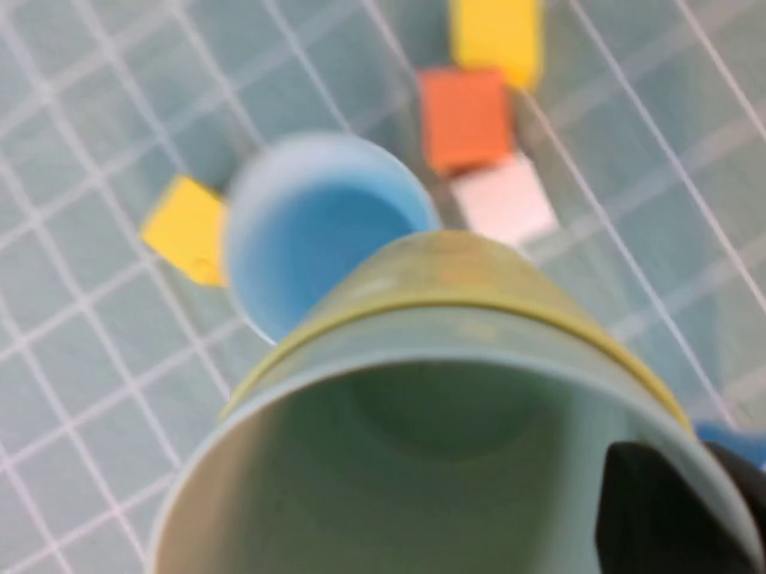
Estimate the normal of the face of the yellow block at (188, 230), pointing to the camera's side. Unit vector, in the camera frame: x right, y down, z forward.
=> x=0.00, y=0.04, z=-1.00
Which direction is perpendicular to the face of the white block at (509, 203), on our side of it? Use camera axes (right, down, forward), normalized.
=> x=-0.06, y=0.05, z=-1.00
